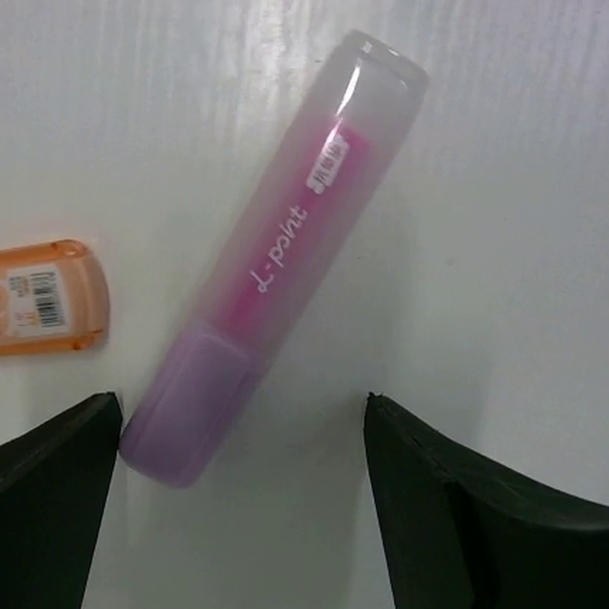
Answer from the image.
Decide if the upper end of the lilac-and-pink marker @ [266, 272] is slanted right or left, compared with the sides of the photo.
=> Right.
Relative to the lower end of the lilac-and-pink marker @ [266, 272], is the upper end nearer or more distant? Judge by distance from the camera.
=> Nearer.
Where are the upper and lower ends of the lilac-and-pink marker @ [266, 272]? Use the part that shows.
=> [394, 49] and [150, 477]
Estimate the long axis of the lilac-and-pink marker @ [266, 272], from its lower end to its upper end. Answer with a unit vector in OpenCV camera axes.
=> [0.51, -0.85, -0.13]
